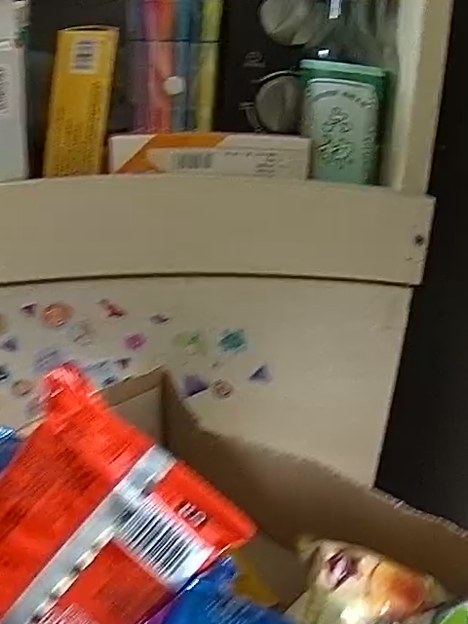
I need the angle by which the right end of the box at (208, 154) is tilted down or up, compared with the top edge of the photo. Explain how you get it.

Ends: right (308, 159); left (108, 155)
Result: down by 1 deg

